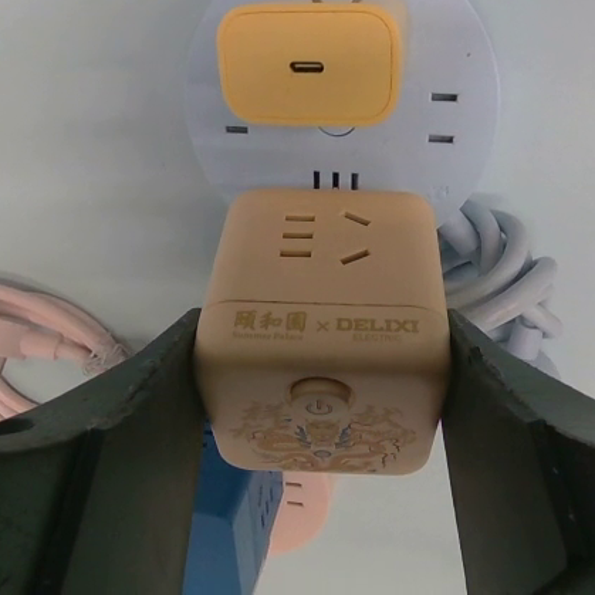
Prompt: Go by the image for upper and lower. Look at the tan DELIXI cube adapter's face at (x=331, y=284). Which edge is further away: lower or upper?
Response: upper

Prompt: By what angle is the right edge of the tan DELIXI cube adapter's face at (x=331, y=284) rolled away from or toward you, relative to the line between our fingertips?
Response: away by 1°

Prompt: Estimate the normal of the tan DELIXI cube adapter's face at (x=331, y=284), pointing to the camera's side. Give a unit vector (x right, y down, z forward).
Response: (-0.04, -0.60, -0.80)

